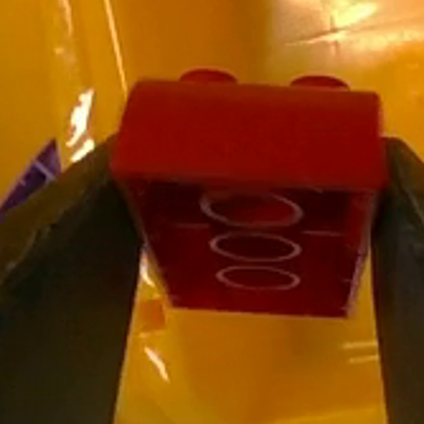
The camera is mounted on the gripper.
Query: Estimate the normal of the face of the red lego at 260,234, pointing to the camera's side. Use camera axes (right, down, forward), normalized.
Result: (-0.10, 0.92, -0.37)
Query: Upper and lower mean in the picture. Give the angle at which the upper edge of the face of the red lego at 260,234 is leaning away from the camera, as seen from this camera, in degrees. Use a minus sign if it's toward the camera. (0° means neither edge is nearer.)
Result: -69
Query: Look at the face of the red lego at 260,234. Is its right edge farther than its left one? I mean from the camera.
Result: no
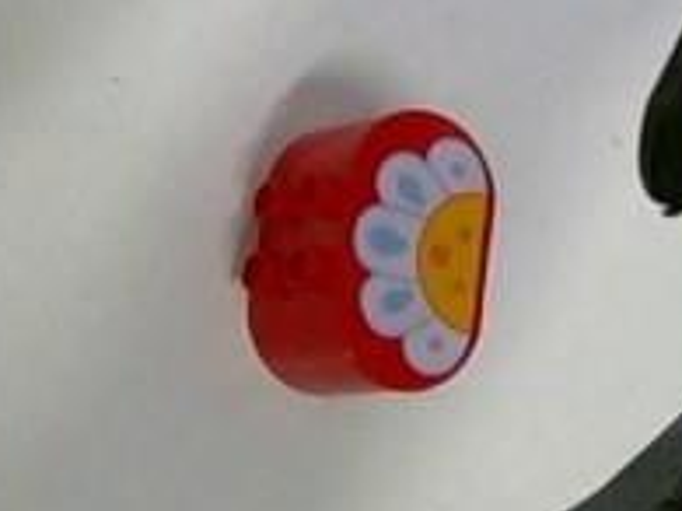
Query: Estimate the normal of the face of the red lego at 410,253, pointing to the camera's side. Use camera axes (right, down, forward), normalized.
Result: (0.54, -0.09, -0.83)
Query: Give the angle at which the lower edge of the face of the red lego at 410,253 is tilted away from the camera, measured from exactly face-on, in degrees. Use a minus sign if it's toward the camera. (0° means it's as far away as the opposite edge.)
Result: -7
